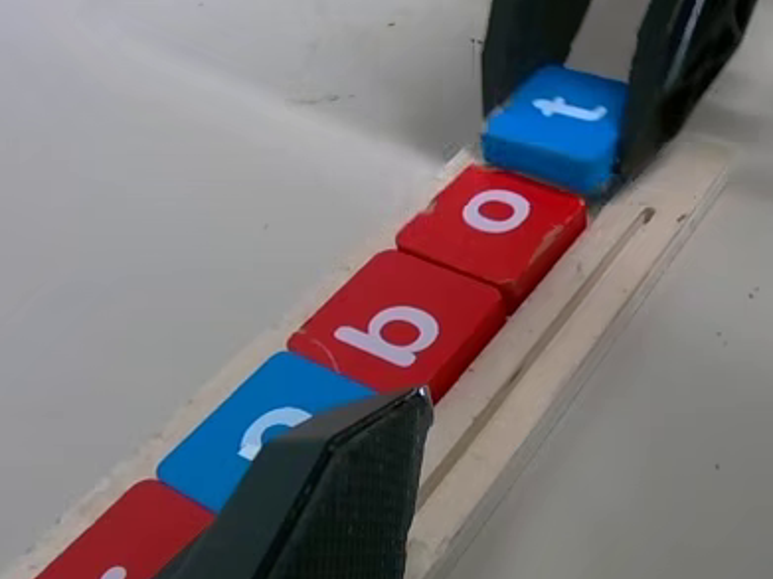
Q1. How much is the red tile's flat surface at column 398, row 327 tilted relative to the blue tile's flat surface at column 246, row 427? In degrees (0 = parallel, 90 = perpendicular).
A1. 2 degrees

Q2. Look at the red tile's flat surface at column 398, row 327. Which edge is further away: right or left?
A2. left

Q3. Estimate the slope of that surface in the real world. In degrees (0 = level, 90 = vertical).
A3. 3 degrees

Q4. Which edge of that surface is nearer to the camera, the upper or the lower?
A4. lower

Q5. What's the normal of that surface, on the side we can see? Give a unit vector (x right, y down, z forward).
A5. (-0.17, -0.71, -0.69)

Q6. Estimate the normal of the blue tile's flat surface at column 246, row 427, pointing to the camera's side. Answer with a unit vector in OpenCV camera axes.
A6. (-0.21, -0.71, -0.67)

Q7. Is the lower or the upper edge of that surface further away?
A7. upper

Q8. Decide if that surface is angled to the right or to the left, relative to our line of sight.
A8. left

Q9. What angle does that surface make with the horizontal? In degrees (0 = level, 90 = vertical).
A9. 1 degree

